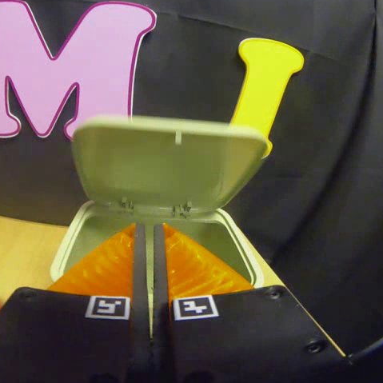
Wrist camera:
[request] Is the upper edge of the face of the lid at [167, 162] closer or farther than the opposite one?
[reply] Closer.
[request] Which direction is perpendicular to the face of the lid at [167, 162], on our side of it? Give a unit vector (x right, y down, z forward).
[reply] x=0.07, y=0.87, z=-0.48
